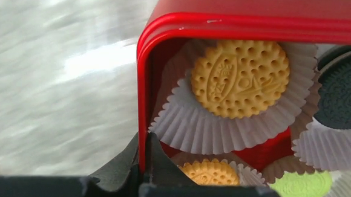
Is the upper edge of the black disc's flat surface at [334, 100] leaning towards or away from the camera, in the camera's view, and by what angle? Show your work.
Normal (right, down, forward): (-0.07, 0.46, -0.89)
Result: towards by 31°
